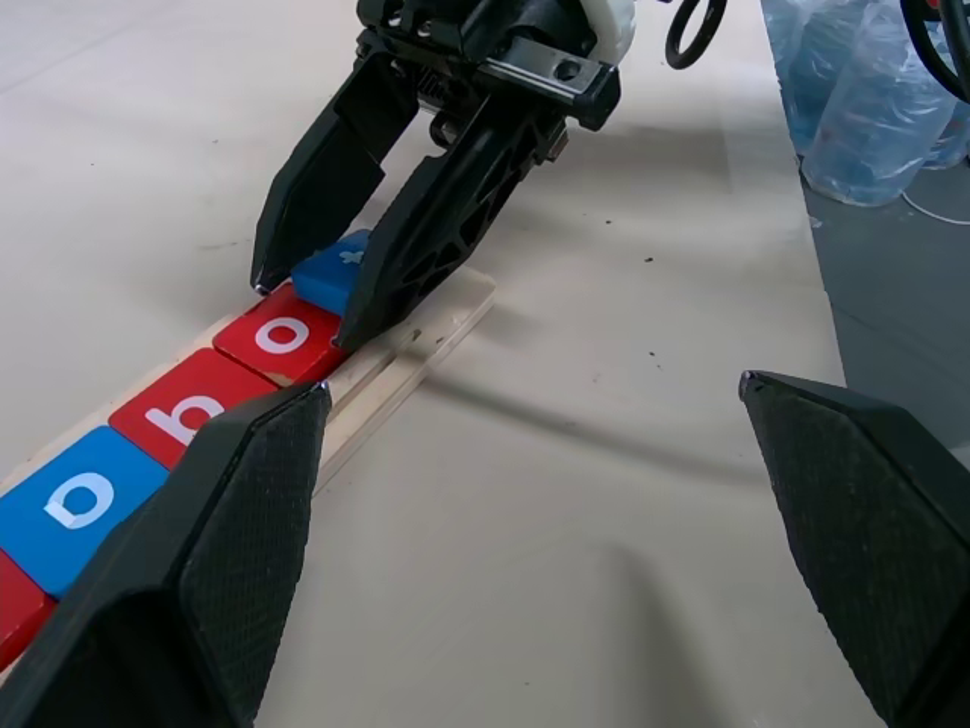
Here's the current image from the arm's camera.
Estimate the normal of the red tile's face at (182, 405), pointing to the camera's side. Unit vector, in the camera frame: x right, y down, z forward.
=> (0.01, -0.68, -0.74)
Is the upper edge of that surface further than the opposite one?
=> yes
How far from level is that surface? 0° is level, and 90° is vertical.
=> 2 degrees
